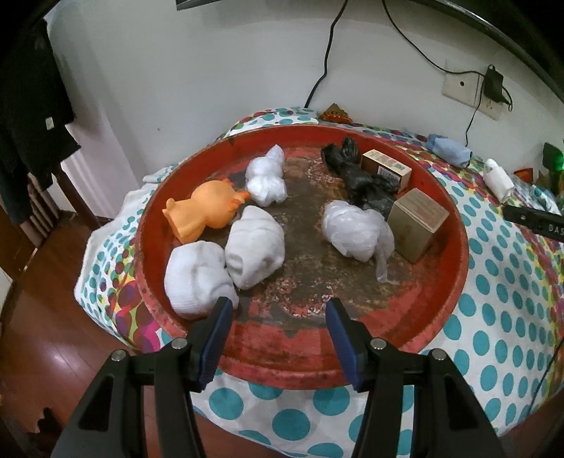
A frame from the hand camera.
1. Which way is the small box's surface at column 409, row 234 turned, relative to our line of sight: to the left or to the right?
Left.
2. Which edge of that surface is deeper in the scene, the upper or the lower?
Lower.
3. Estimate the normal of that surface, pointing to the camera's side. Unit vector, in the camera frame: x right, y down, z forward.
(-0.78, 0.48, -0.40)
